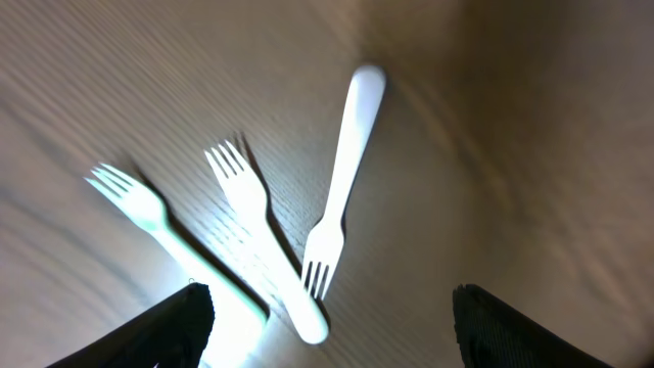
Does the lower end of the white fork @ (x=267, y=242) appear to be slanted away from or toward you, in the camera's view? Away.
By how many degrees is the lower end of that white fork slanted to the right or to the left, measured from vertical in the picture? Right by 26 degrees.
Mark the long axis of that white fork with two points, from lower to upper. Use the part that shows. (x=318, y=343) and (x=219, y=144)
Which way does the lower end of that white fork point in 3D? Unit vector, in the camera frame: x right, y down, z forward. [0.40, 0.90, 0.16]
